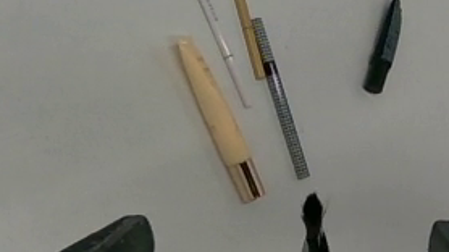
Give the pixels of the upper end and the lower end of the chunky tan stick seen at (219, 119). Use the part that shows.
(182, 37) and (255, 199)
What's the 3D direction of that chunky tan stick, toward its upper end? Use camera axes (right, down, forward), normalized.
(-0.41, -0.91, -0.03)
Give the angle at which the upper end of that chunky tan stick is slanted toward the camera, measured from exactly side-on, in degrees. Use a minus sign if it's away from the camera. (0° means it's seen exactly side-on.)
1
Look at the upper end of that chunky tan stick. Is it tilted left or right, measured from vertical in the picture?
Left.
